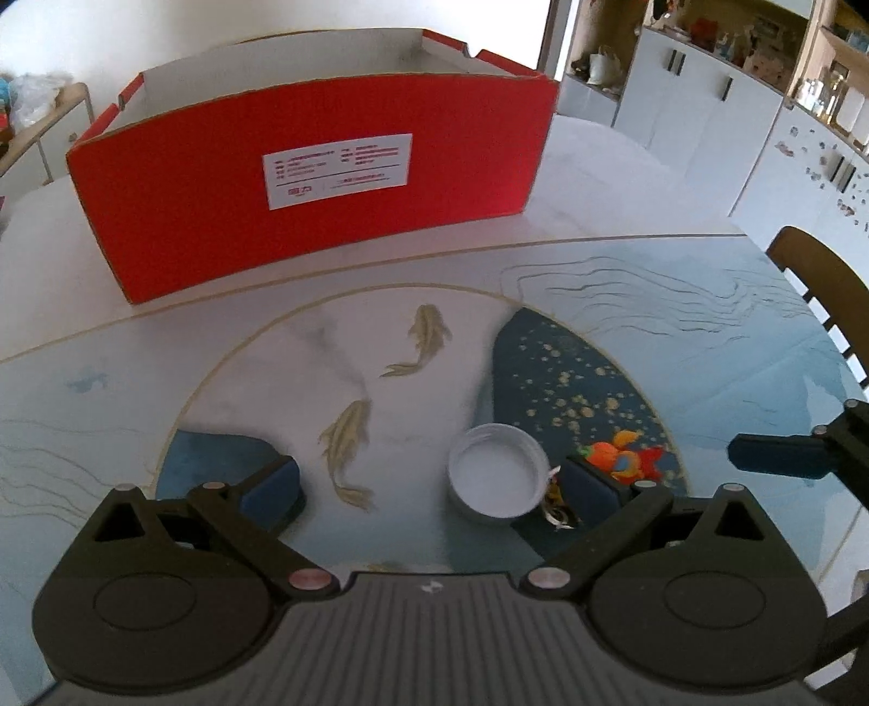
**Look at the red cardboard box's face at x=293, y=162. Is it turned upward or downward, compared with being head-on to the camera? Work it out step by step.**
Normal (right, down, forward): x=0.41, y=0.78, z=-0.47
Result: downward

